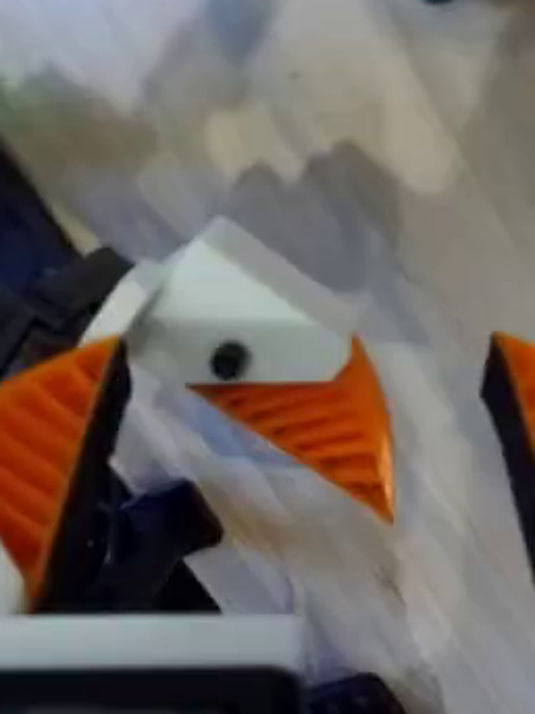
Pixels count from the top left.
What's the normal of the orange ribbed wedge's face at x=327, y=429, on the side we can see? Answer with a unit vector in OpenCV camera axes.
x=-0.17, y=0.37, z=-0.91
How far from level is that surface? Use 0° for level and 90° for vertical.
8°
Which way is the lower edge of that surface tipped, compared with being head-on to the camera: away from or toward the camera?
Away from the camera
